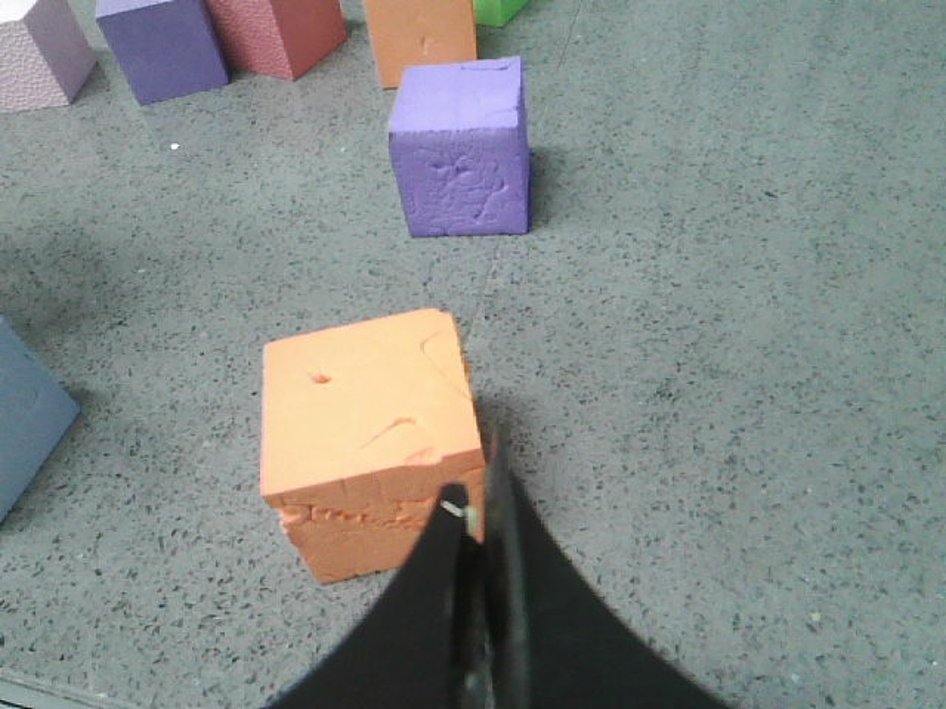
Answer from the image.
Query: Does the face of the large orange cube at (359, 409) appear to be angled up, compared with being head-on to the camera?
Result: Yes
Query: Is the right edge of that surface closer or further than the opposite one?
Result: Closer
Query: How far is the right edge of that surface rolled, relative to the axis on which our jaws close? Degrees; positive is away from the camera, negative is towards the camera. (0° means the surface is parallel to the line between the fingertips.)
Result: -4
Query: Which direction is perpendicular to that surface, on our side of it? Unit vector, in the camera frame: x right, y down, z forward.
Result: [-0.09, -0.65, -0.76]
